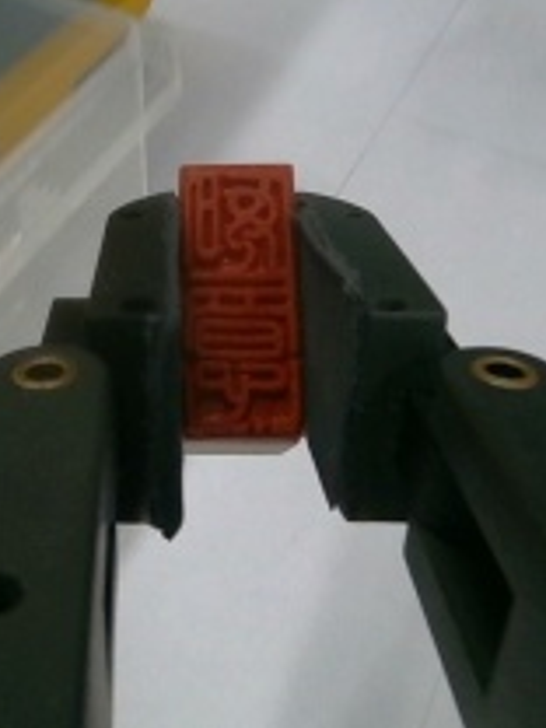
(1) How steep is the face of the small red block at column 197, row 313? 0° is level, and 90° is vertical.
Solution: 21°.
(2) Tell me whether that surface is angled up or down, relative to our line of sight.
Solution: Up.
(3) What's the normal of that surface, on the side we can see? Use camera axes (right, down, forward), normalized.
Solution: x=0.10, y=-0.20, z=-0.97
